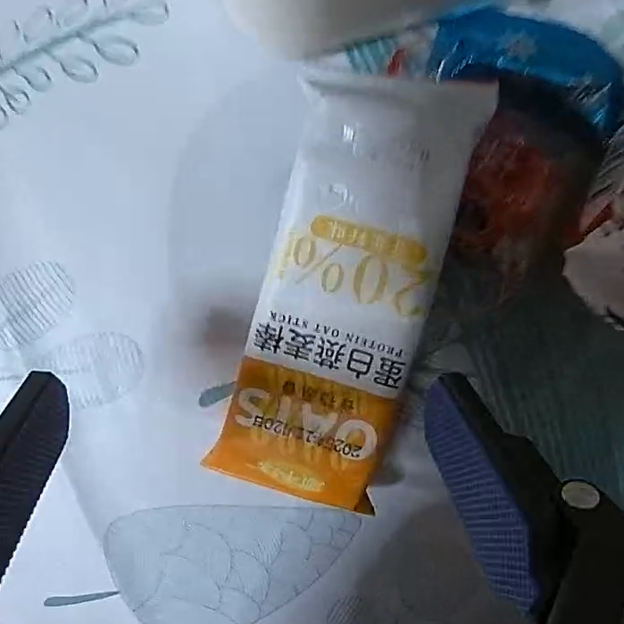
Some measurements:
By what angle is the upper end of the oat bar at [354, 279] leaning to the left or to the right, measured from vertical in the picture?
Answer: to the right by 17°
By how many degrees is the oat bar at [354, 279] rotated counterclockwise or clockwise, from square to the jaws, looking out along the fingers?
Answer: clockwise by 14°
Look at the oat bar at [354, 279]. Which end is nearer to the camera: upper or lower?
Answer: the upper end
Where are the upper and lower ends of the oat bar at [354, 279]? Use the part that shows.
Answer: [412, 57] and [281, 497]
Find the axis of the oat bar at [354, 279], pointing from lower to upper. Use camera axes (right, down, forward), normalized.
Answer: [0.28, -0.94, -0.22]
